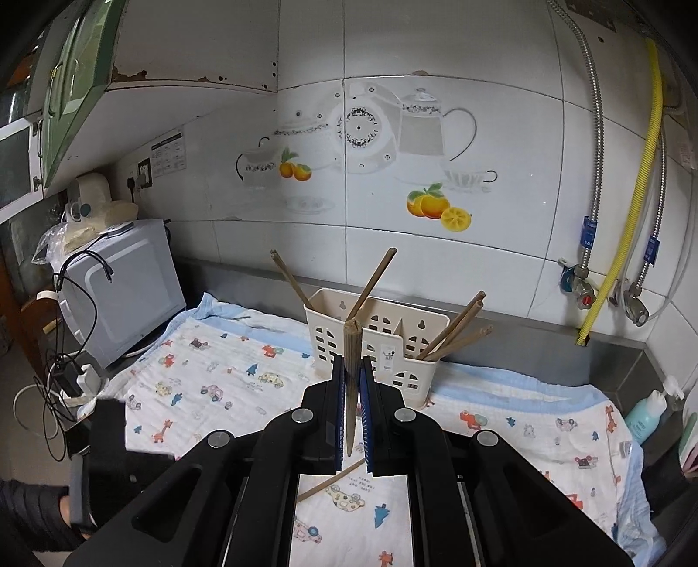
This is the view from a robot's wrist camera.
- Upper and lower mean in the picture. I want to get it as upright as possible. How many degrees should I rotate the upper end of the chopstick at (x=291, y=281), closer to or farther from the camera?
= turn it farther from the camera by 9 degrees
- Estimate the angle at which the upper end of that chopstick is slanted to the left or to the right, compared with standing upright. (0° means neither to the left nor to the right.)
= to the left by 23 degrees
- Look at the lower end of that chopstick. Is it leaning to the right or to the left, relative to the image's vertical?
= to the right
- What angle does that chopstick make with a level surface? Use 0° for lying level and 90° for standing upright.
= 66 degrees
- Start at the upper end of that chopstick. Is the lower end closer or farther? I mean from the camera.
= farther
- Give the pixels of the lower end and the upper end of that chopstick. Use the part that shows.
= (x=313, y=311) and (x=271, y=250)
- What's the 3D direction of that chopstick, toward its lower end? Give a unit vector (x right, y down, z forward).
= (0.35, 0.69, 0.63)
